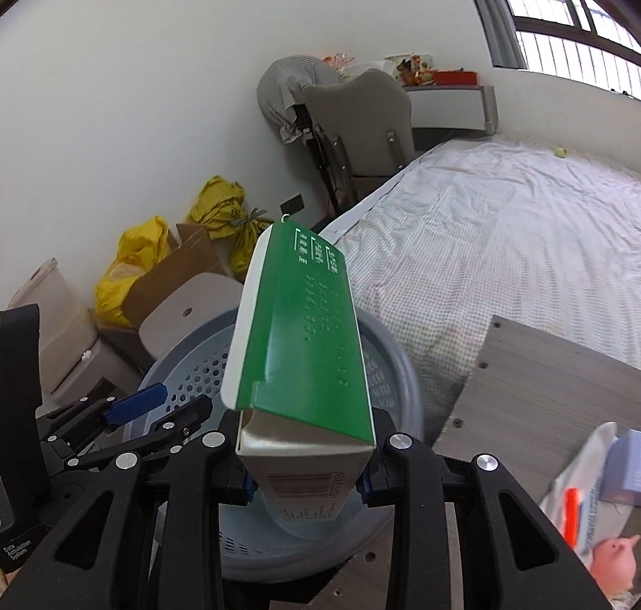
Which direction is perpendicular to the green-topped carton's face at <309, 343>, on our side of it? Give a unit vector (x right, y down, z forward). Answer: (0.49, -0.62, -0.62)
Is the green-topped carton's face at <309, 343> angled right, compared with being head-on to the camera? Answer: yes
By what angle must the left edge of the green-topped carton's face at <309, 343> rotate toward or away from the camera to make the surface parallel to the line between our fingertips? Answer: turn it away from the camera by 27°
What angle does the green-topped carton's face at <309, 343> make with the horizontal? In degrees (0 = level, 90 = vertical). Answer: 46°
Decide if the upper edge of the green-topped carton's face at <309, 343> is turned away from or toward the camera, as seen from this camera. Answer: away
